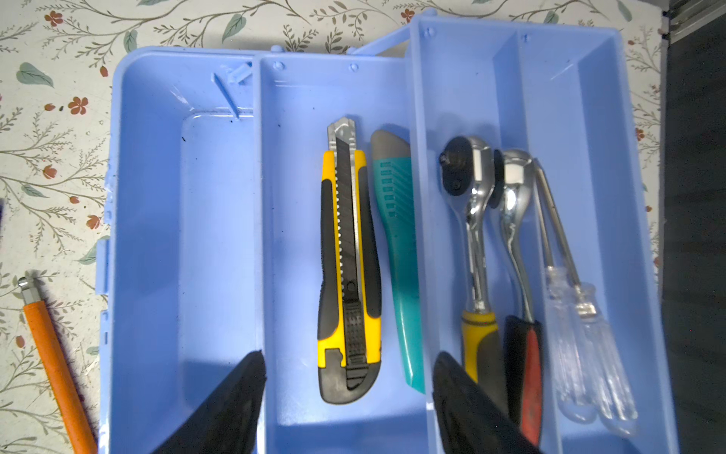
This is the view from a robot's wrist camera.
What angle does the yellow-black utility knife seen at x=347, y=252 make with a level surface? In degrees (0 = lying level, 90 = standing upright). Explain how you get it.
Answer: Ends: lower x=351, y=403; upper x=344, y=117
Axis, upper to lower (right, down, forward): [0.04, 0.99, -0.12]
Up: [0.15, -0.08, -0.99]
Result: 2 deg
